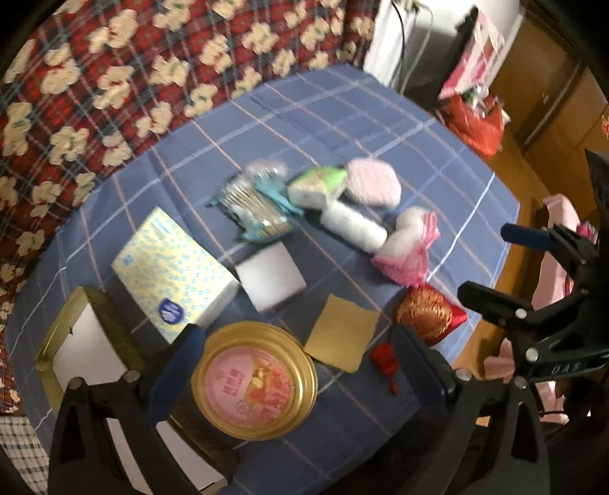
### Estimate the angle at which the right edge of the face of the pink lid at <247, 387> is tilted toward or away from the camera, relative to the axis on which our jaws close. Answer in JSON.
{"direction": "none", "degrees": 0}

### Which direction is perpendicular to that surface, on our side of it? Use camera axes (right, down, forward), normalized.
(0.05, -0.38, -0.92)

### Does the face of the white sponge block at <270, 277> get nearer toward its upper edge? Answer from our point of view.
no

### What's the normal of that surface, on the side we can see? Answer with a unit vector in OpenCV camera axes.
(0.10, -0.36, -0.93)

